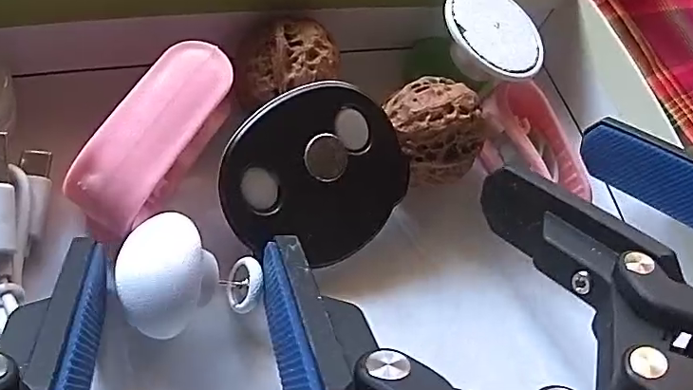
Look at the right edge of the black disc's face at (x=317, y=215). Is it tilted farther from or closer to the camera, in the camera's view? farther from the camera
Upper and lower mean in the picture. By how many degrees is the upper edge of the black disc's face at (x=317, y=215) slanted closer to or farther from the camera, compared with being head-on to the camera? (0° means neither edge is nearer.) 2° closer to the camera
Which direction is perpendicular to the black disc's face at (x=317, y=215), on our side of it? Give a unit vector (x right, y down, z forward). x=0.44, y=0.00, z=-0.90
